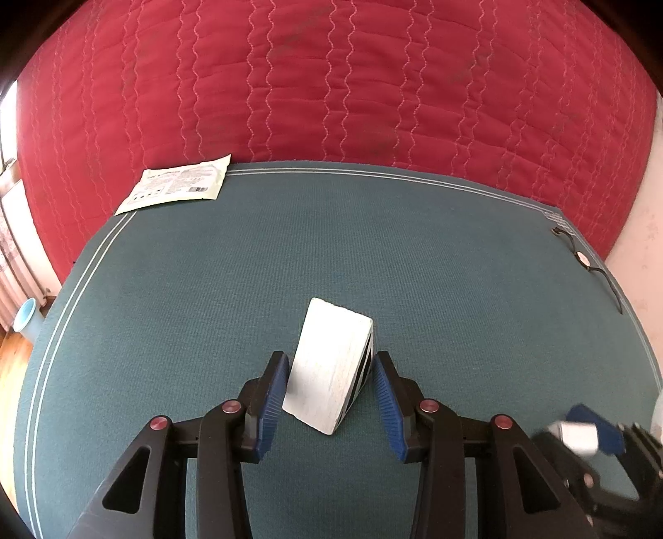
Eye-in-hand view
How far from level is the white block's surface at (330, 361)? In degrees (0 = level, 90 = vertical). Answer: 48°
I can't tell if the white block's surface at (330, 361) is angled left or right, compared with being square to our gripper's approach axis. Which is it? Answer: left
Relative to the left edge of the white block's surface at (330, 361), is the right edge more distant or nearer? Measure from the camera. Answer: nearer
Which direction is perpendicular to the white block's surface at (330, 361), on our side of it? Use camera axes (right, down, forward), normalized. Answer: [-0.49, -0.14, -0.86]
